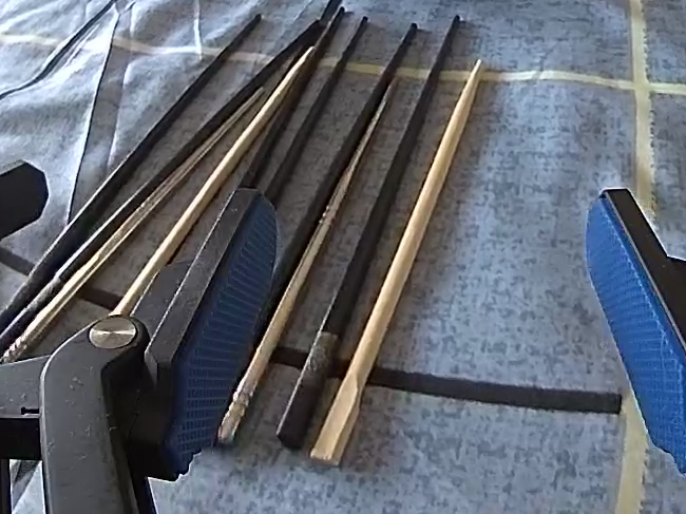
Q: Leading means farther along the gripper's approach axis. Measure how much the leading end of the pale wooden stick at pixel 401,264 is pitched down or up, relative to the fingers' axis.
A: up by 19°
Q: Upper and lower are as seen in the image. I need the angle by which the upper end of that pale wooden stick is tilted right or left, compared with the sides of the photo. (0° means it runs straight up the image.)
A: right by 22°
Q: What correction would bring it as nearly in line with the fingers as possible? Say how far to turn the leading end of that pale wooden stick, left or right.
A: turn it left by 17°
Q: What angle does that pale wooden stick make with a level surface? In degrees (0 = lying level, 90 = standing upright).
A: 0°
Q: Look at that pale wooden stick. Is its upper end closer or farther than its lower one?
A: farther
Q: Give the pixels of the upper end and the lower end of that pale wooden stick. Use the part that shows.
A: 480,60 and 320,462
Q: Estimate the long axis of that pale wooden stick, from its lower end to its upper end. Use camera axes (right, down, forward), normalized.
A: [0.36, -0.76, 0.54]
